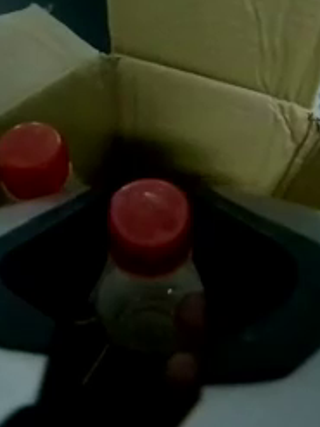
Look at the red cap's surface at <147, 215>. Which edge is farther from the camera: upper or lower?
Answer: the upper edge
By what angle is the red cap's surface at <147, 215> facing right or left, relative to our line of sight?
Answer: 3 degrees right
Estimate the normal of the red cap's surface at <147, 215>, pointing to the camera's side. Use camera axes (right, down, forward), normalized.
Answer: x=0.09, y=-0.34, z=-0.94
